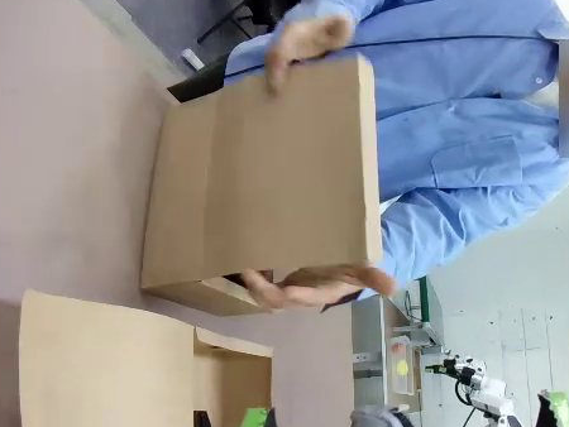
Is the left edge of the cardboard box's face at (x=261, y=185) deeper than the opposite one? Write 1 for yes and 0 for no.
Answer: 1
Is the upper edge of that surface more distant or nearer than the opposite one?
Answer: More distant.
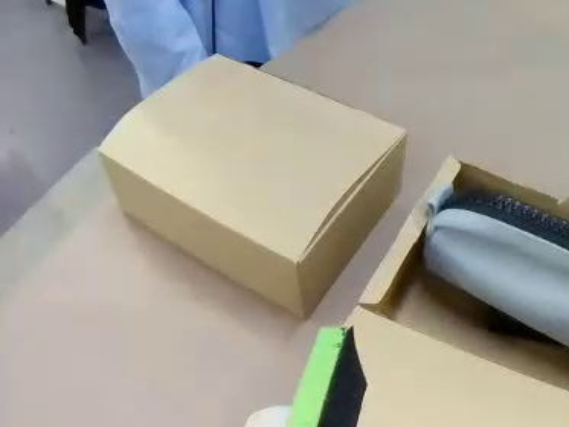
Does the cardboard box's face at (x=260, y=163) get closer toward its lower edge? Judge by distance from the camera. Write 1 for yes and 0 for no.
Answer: 1
